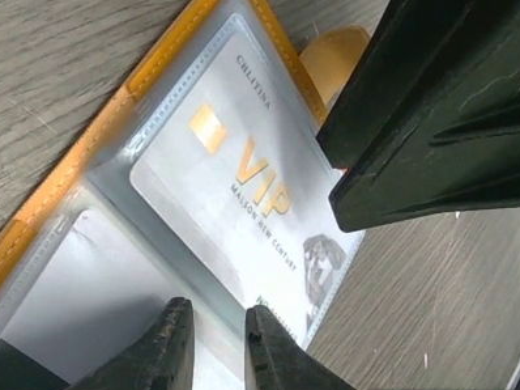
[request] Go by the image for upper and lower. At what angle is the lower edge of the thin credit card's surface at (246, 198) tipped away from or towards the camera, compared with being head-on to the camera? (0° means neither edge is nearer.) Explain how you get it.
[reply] Normal (right, down, forward): x=0.73, y=0.03, z=-0.69
Result: 2 degrees away from the camera
